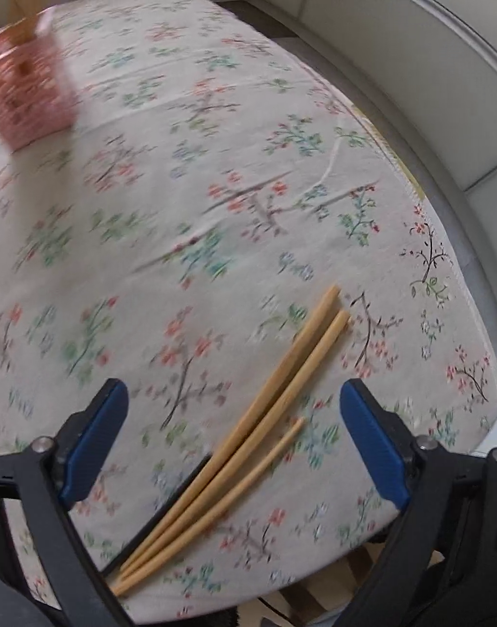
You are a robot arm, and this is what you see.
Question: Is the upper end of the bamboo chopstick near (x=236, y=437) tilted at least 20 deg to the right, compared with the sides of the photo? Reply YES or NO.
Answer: YES

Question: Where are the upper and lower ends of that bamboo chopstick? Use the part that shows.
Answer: (x=338, y=287) and (x=119, y=570)

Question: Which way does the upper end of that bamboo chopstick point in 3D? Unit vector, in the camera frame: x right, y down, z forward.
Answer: x=0.58, y=-0.79, z=0.21

